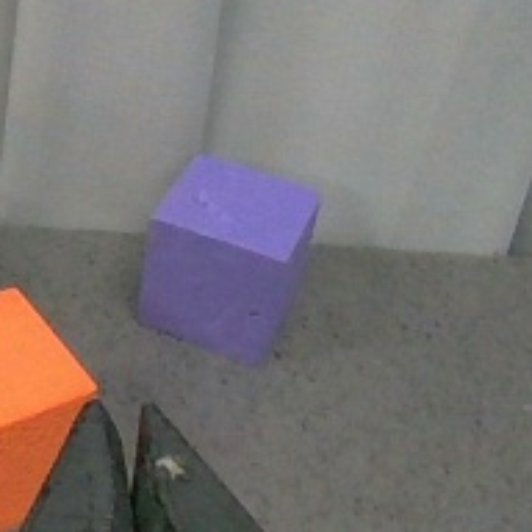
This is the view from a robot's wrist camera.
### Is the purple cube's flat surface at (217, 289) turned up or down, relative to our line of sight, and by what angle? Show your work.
Normal (right, down, forward): (-0.31, 0.55, -0.77)
Result: down by 37°

